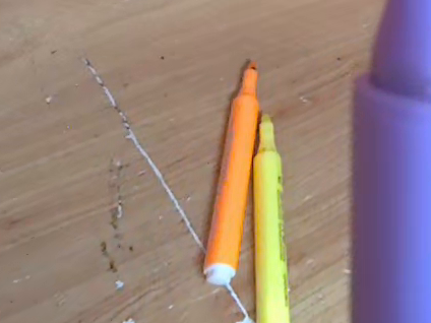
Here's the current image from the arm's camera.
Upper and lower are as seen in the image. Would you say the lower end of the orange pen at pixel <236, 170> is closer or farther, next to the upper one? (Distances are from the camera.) Closer.
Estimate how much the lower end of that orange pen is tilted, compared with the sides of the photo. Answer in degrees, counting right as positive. -8
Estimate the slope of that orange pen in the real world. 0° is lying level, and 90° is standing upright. 1 degree.
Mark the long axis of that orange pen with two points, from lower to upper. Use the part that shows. <219, 285> and <252, 63>
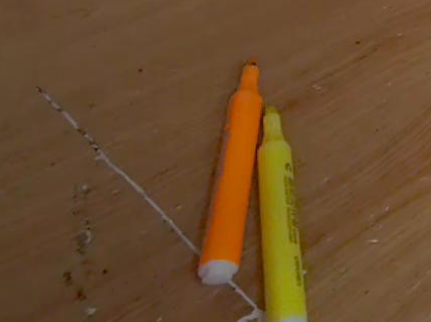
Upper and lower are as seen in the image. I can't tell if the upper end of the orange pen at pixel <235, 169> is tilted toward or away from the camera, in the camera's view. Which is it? Away.
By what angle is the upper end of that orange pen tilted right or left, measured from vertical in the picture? 10 degrees right.
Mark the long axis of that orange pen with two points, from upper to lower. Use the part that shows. <253, 62> and <216, 284>
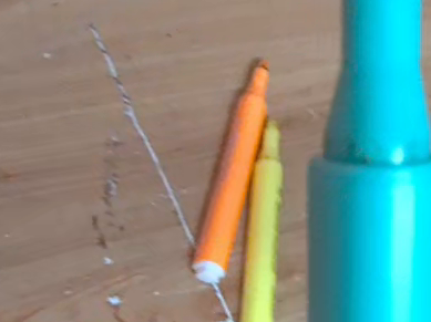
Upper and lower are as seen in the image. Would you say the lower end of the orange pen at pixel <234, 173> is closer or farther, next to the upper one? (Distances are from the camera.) Closer.
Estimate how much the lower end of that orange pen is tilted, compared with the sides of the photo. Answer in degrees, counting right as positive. -15
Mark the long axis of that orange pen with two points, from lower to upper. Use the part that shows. <204, 282> and <264, 62>
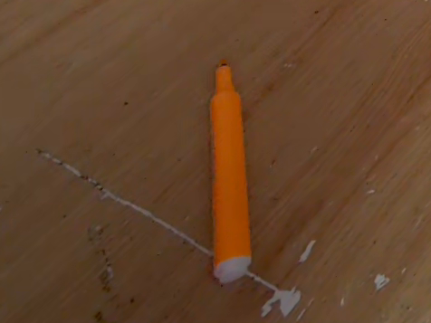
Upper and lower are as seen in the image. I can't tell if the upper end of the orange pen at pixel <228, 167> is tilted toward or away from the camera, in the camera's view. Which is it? Away.
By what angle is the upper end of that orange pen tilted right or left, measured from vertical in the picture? 2 degrees left.
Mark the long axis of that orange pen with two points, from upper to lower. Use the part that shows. <224, 62> and <232, 283>
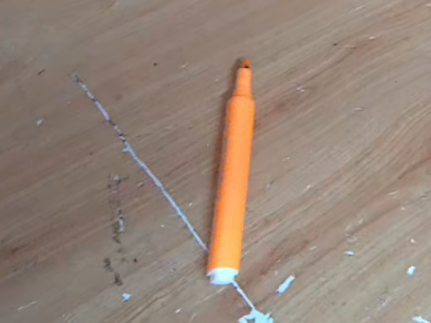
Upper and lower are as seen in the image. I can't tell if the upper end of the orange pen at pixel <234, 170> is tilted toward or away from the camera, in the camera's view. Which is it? Away.
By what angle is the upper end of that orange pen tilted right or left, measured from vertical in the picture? 6 degrees right.
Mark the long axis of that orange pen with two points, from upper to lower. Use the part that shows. <245, 63> and <223, 284>
